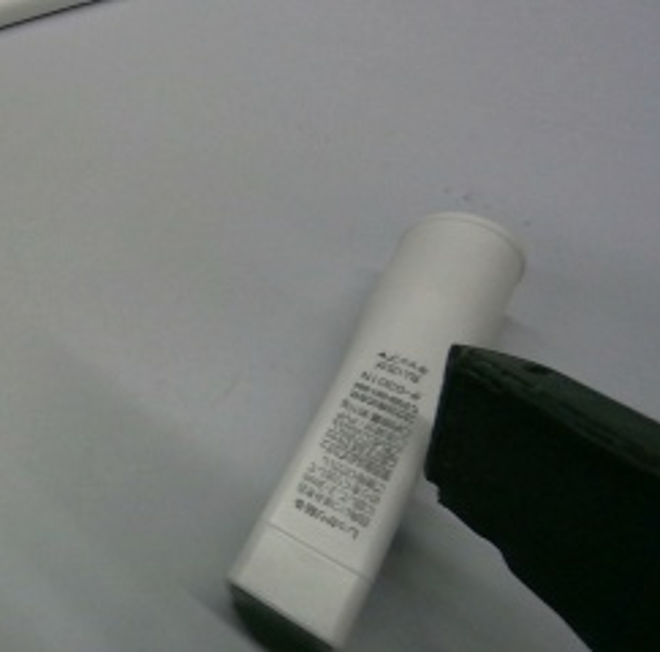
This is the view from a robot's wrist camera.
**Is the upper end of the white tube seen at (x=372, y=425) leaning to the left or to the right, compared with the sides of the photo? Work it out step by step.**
Ends: upper (x=470, y=215); lower (x=276, y=628)
Result: Right

